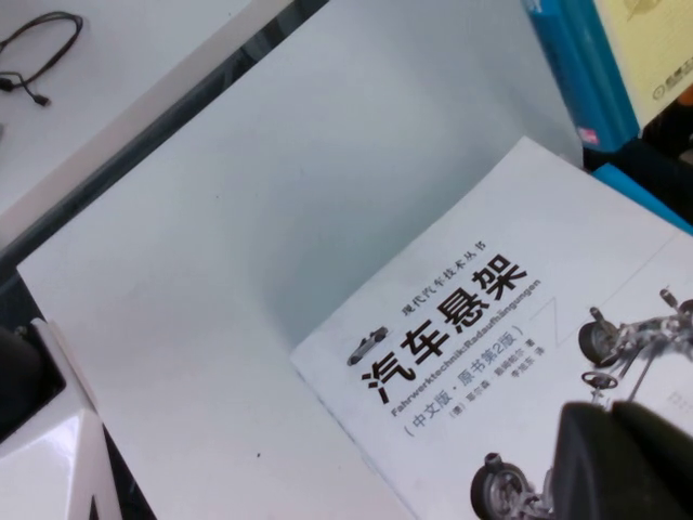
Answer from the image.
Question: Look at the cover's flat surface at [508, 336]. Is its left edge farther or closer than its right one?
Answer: farther

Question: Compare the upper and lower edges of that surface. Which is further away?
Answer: the upper edge

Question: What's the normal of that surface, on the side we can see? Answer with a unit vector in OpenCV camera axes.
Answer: x=-0.33, y=-0.53, z=-0.78

